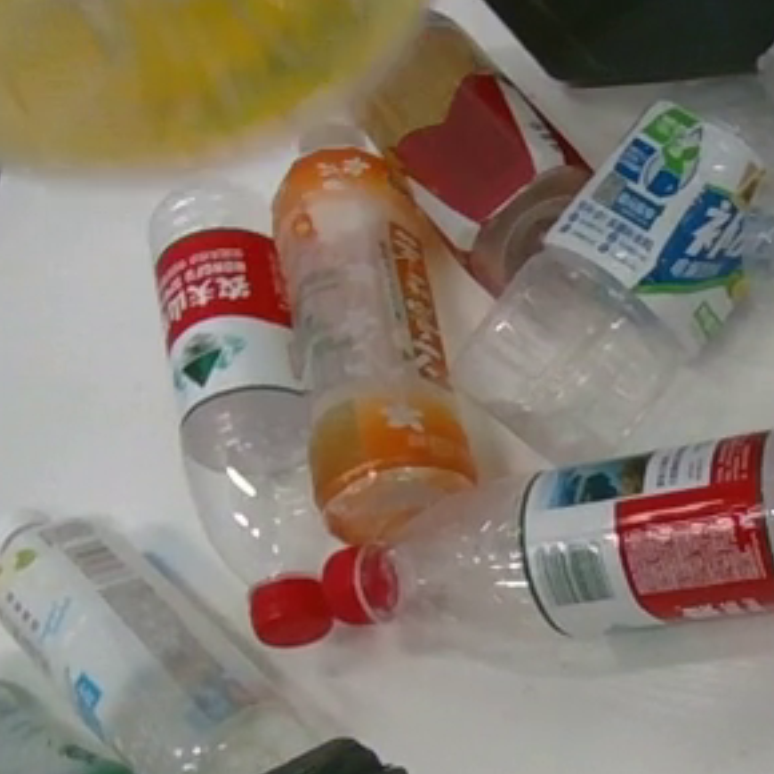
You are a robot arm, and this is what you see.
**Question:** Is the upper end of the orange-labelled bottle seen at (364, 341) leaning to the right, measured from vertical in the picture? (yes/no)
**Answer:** No

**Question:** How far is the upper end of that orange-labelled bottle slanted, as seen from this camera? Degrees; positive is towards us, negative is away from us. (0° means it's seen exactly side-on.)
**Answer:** -40

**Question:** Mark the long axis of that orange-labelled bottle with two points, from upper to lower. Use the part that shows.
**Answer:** (322, 124) and (402, 539)

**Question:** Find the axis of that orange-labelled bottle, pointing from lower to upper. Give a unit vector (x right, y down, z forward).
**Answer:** [-0.13, -0.79, 0.60]

